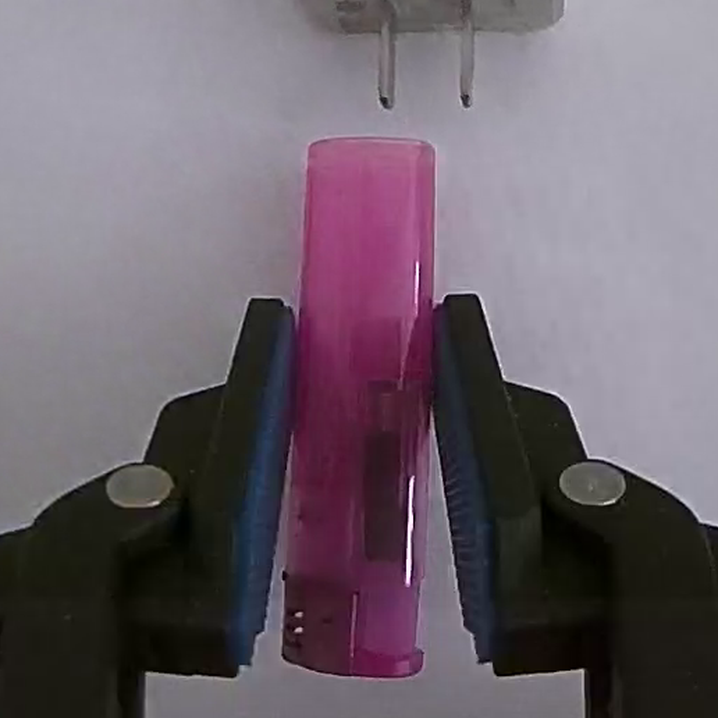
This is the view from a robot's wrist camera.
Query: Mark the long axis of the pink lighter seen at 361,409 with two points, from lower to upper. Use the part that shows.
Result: 340,676 and 380,138
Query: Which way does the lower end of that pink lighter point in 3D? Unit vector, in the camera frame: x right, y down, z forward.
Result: x=-0.07, y=1.00, z=-0.03
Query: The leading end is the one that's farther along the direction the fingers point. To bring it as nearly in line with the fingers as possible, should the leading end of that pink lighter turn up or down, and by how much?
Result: turn it down by 56 deg
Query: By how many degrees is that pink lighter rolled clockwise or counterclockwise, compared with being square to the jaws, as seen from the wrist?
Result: clockwise by 5 deg
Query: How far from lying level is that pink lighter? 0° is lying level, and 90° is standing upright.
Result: 3 deg
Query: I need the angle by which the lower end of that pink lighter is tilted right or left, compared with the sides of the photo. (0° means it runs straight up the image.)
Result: left by 4 deg
